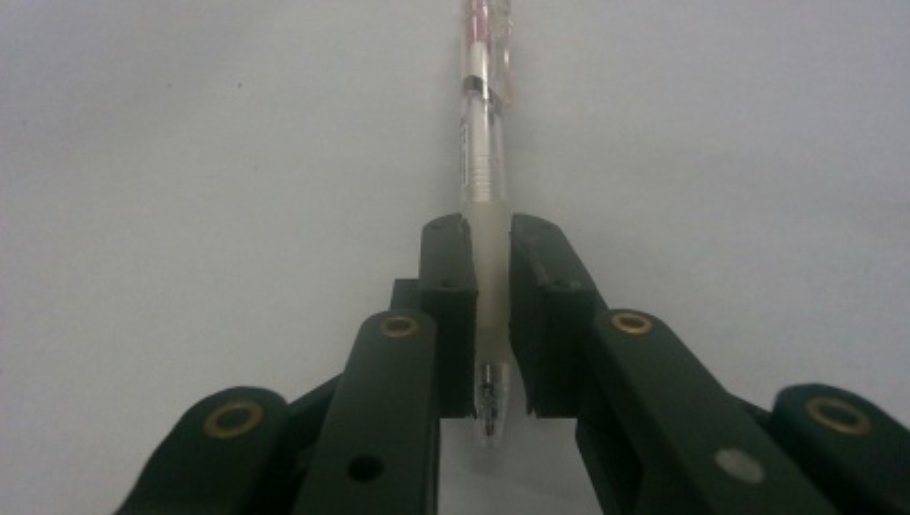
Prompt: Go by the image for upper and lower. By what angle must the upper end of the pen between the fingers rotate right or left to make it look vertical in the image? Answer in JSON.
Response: {"turn": "right", "degrees": 2}

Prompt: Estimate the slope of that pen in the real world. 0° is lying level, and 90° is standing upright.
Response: 4 degrees

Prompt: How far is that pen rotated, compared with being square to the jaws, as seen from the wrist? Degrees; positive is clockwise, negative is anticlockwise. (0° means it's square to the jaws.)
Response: -1

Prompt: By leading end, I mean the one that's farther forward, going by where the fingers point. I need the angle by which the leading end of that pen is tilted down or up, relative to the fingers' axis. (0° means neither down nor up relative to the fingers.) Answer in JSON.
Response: {"direction": "up", "degrees": 51}

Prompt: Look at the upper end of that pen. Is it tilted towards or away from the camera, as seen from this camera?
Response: Away

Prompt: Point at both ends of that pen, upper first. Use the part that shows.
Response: (480, 0) and (497, 445)

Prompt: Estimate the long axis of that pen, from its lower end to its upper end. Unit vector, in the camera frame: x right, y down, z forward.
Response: x=-0.01, y=-0.93, z=0.37

